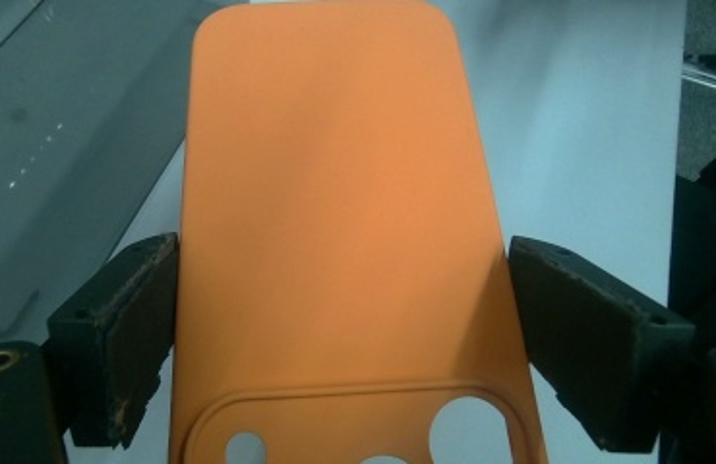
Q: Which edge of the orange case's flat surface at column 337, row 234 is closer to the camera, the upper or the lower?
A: lower
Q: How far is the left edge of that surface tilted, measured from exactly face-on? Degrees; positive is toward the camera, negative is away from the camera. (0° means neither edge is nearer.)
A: 5
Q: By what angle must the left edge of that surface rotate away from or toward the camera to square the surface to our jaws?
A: turn it away from the camera by 1°
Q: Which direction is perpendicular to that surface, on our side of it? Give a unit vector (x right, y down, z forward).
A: x=0.12, y=-0.36, z=-0.92
